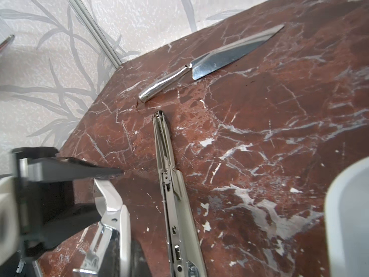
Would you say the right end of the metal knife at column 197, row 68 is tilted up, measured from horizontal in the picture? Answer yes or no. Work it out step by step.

Ends: right column 284, row 28; left column 137, row 95
Result: yes

